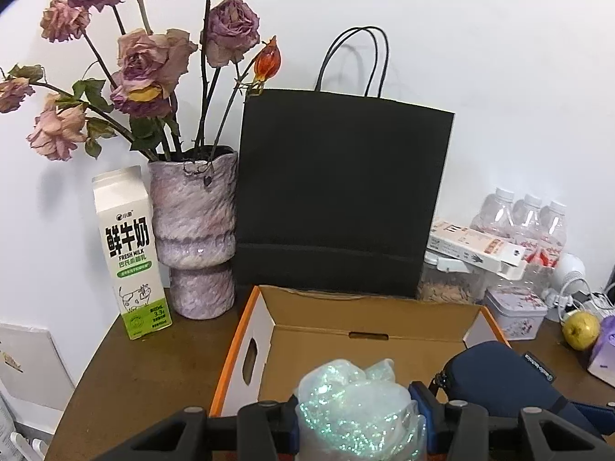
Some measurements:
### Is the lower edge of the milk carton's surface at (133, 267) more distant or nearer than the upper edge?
More distant.

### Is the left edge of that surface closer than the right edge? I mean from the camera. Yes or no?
Yes.

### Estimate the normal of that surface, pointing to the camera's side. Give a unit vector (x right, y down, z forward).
x=0.59, y=0.32, z=-0.74

